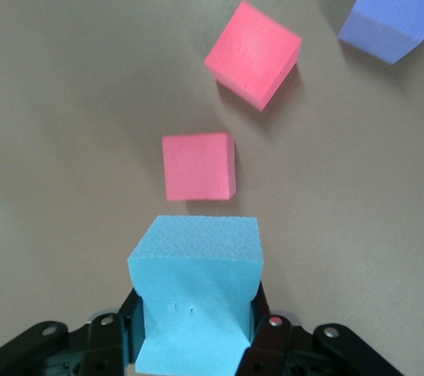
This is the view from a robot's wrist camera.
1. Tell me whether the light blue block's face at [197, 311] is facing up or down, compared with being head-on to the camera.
Down
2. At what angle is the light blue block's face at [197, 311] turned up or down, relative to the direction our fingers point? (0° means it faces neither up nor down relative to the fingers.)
4° down
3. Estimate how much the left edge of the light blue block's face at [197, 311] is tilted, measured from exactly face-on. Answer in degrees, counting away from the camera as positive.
8
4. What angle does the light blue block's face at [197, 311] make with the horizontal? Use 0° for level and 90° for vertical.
6°
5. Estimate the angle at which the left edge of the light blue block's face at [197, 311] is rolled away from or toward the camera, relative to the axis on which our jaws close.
3° away
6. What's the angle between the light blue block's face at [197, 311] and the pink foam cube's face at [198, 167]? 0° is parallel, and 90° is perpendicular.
6°
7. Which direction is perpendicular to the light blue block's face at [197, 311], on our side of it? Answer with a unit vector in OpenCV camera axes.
[-0.08, 0.14, -0.99]
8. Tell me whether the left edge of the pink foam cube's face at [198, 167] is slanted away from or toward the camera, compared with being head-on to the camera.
Away
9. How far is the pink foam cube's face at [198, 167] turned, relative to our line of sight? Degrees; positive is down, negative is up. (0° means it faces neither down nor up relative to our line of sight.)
2
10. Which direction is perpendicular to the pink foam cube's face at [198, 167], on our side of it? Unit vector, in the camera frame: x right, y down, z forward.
[-0.18, 0.10, -0.98]
